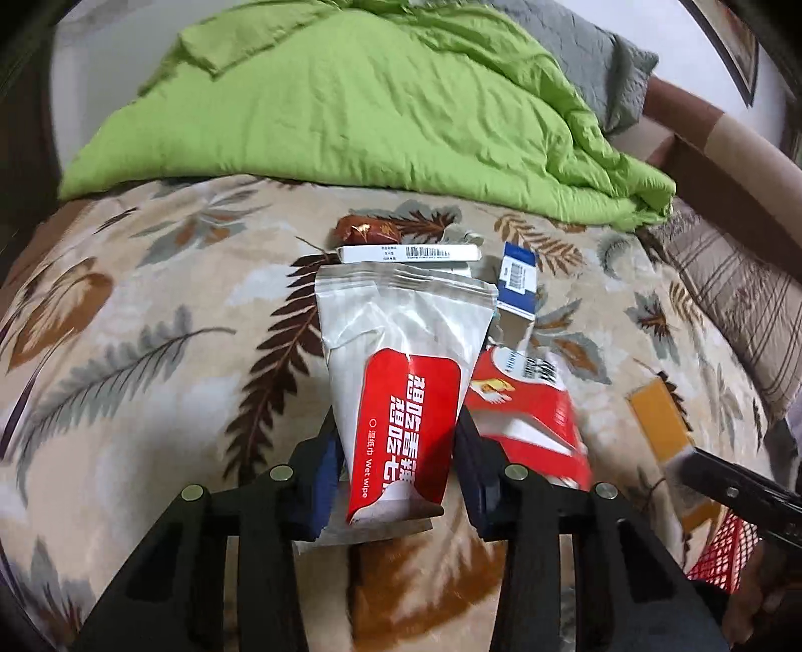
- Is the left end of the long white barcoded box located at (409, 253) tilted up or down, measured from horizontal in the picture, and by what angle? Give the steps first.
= Ends: left (337, 255); right (480, 254)
Result: 0 degrees
